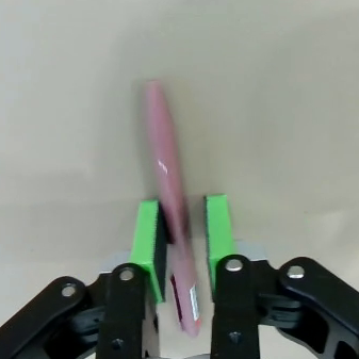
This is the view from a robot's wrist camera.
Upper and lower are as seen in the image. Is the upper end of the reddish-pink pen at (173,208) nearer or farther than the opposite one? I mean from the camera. Nearer.
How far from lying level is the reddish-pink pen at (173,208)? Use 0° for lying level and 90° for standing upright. 2°.
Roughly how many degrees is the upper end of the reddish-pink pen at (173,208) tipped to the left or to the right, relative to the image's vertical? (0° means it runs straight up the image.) 9° to the left.
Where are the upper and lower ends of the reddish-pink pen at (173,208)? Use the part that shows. (154,80) and (194,336)
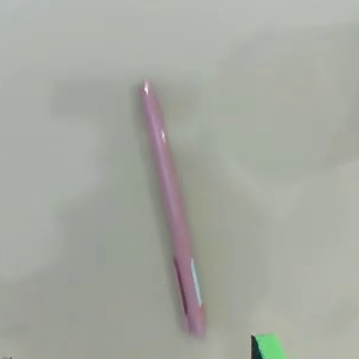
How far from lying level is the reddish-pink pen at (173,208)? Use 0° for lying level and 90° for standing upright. 1°.
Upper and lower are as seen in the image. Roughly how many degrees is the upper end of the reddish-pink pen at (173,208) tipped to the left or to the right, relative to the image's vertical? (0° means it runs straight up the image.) 12° to the left.
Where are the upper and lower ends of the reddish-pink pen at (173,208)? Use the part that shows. (145,81) and (198,336)
